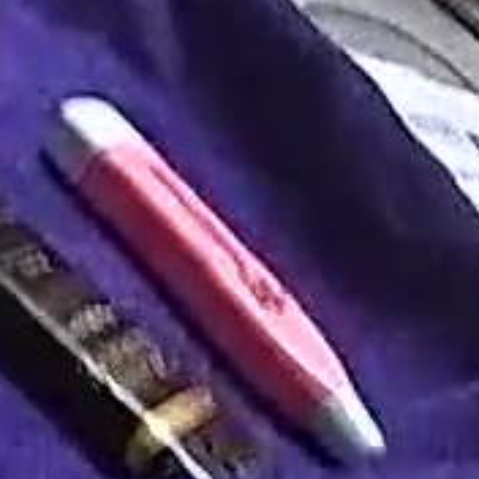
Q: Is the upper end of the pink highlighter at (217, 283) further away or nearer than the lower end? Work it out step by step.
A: Ends: upper (55, 109); lower (370, 463)
Axis, lower to upper (right, down, forward): x=-0.64, y=-0.69, z=0.34
Result: further away
